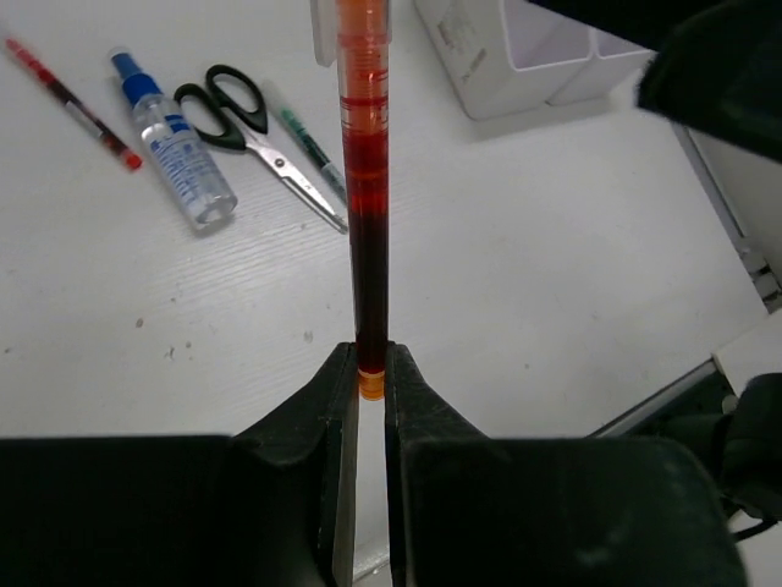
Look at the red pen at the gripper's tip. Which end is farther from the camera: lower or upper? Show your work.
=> Ends: upper x=363, y=0; lower x=372, y=399
Axis, lower to upper (right, down, forward): [0.01, -0.79, -0.61]
Result: lower
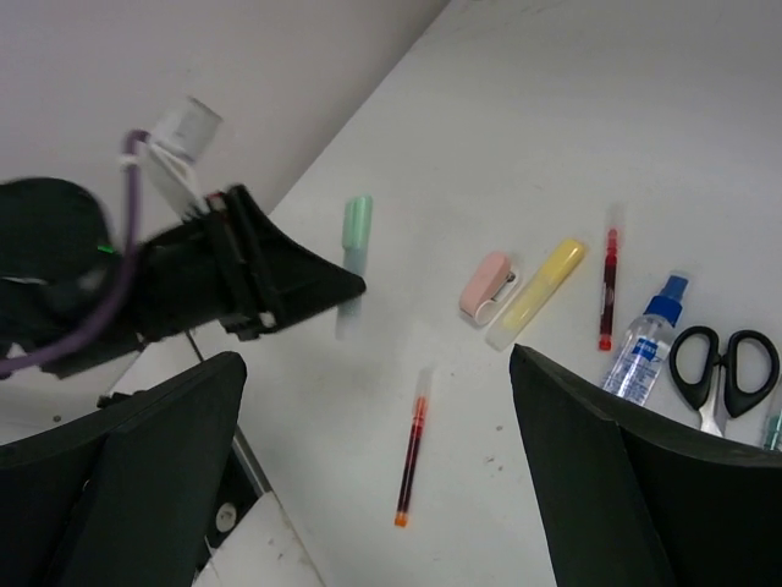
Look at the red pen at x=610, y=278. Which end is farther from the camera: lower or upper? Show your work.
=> Ends: upper x=615, y=204; lower x=604, y=350
Axis, lower to upper (right, down, forward): [0.25, -0.88, 0.41]
Result: upper
